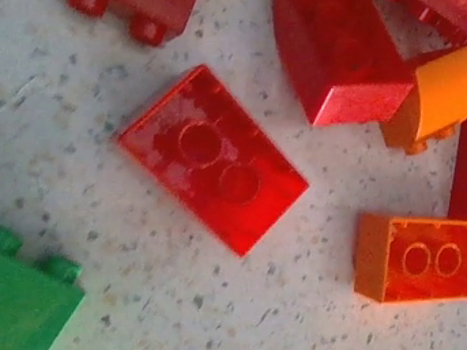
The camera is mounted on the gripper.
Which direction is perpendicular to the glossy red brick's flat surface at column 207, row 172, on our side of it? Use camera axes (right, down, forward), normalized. x=0.31, y=0.00, z=-0.95
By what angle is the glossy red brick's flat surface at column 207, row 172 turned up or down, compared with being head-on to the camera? 0°
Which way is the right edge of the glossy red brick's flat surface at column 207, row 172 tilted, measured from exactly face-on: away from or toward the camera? away
